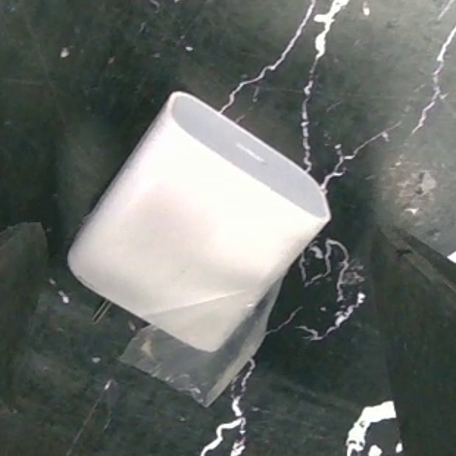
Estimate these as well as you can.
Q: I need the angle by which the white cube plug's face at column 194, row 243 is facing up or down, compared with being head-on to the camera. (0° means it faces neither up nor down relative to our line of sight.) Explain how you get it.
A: Normal (right, down, forward): (-0.09, 0.39, -0.92)
Result: 25° down
